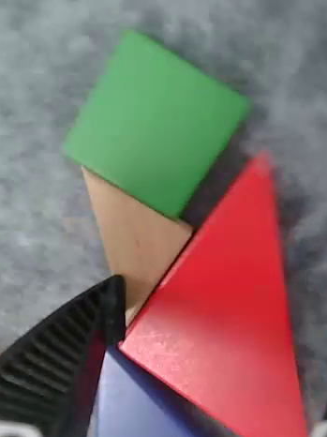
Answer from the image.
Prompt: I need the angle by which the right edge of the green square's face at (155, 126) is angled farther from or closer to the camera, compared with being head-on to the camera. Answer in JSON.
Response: {"direction": "closer", "degrees": 6}

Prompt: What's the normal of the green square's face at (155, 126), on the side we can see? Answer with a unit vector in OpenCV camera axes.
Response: (-0.09, 0.19, -0.98)

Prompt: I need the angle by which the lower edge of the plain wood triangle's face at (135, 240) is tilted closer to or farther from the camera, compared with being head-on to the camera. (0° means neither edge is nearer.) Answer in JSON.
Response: {"direction": "farther", "degrees": 22}

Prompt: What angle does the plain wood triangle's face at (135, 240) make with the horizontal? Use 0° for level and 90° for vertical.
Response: 11 degrees

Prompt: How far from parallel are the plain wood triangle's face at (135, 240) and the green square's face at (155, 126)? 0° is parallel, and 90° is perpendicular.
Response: 10 degrees

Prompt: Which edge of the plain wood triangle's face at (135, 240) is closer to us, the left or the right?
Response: the right edge

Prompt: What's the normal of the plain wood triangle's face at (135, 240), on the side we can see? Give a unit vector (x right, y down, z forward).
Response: (-0.21, 0.31, -0.93)

